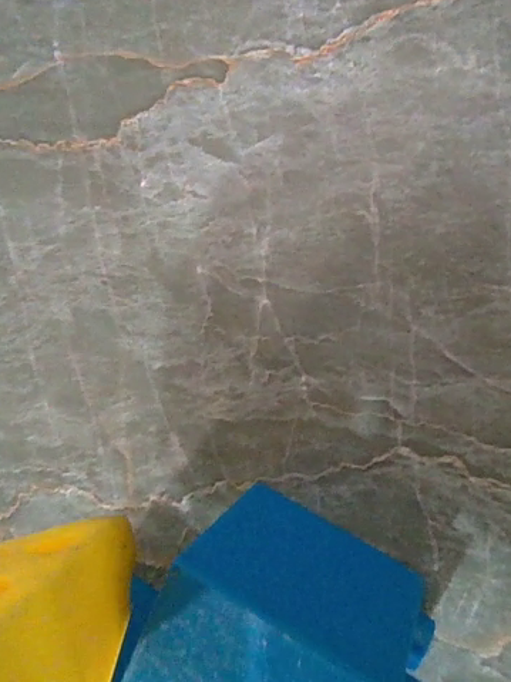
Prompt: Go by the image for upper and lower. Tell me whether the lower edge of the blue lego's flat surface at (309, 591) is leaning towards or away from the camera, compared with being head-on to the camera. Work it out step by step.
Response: Normal (right, down, forward): (0.38, -0.87, -0.32)
Result: towards

